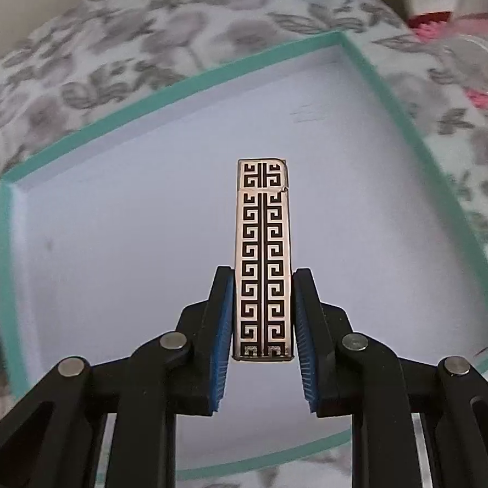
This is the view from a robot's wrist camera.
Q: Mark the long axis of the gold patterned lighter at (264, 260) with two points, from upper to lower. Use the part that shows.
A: (267, 158) and (261, 360)
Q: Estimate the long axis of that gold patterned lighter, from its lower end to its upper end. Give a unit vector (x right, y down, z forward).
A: [0.06, -0.90, 0.43]
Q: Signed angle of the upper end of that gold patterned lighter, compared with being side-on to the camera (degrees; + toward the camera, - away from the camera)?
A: -25
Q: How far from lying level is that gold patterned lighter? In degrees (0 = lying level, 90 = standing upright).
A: 11 deg
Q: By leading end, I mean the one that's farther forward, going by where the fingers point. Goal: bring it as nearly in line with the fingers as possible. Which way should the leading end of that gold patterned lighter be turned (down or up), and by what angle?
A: turn it 40 deg down
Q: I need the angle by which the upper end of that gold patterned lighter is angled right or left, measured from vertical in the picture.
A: 2 deg right
